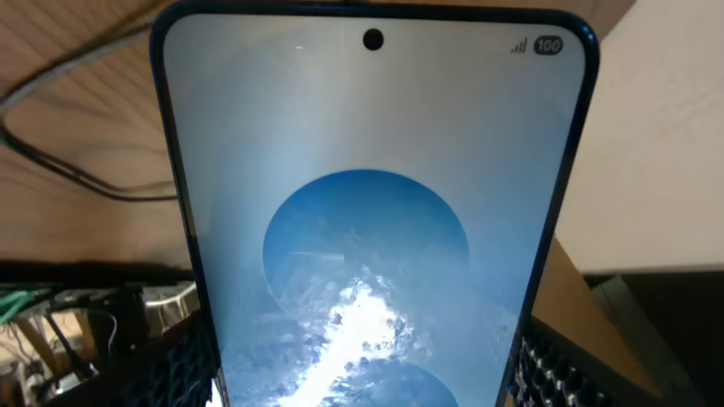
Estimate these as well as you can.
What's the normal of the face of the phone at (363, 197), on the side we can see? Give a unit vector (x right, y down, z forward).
x=-0.04, y=0.40, z=-0.92
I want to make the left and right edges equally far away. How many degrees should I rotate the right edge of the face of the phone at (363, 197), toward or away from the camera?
turn it away from the camera by 2°
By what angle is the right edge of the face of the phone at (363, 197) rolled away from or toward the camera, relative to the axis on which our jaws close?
toward the camera by 2°
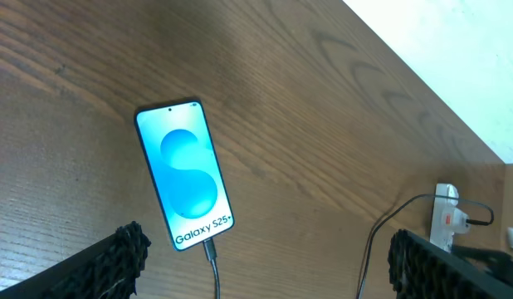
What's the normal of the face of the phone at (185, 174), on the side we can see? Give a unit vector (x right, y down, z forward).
x=0.49, y=-0.05, z=-0.87
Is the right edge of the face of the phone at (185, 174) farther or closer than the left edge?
farther
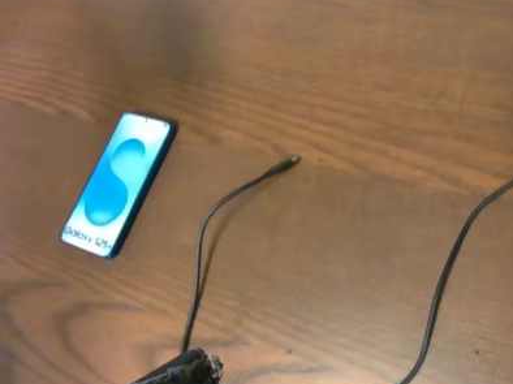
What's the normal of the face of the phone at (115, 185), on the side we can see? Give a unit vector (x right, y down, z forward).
x=-0.52, y=-0.32, z=-0.79
